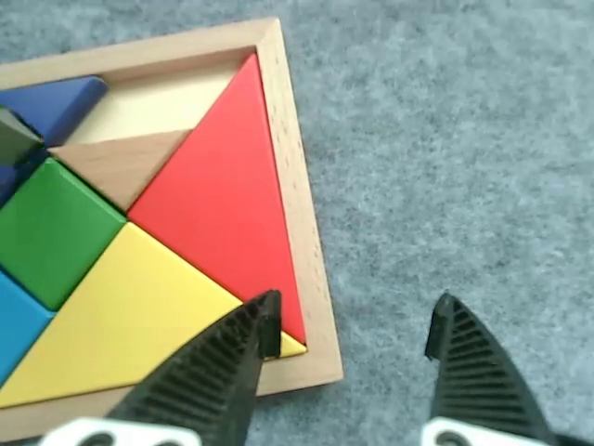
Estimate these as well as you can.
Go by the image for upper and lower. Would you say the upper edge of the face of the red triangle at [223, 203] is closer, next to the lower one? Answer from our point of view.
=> No.
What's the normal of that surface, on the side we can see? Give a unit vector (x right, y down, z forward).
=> [-0.02, -0.16, -0.99]
